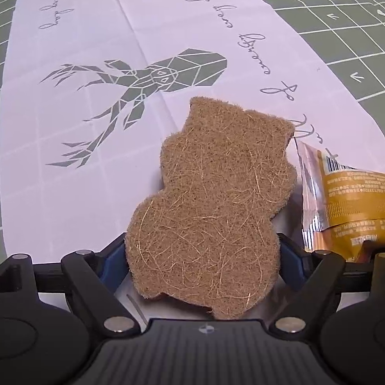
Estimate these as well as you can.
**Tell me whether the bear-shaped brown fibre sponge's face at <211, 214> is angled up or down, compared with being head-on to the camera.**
Up

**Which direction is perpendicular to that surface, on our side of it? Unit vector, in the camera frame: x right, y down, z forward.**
(-0.01, -0.37, -0.93)

